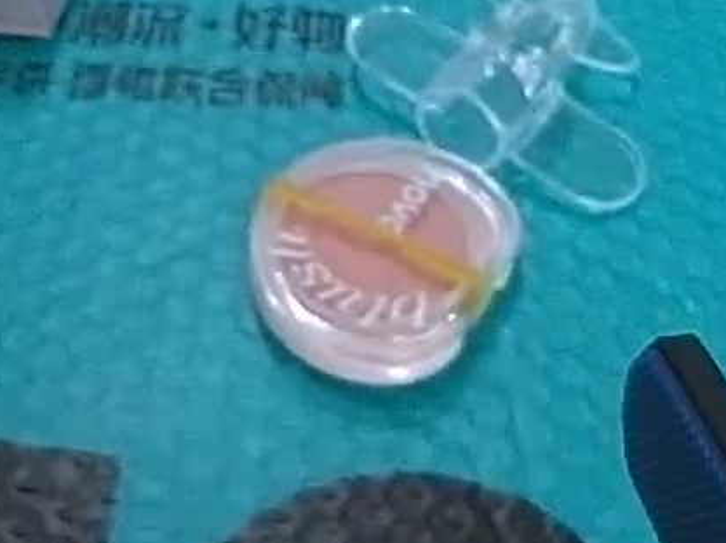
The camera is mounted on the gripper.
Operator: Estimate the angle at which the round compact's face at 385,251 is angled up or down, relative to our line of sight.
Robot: 35 degrees up
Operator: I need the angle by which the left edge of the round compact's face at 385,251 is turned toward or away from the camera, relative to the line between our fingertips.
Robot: 1 degree toward the camera
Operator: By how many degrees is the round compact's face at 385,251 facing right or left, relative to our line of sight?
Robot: 6 degrees right
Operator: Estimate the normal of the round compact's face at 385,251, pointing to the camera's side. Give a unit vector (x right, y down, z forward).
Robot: (0.06, -0.56, -0.83)
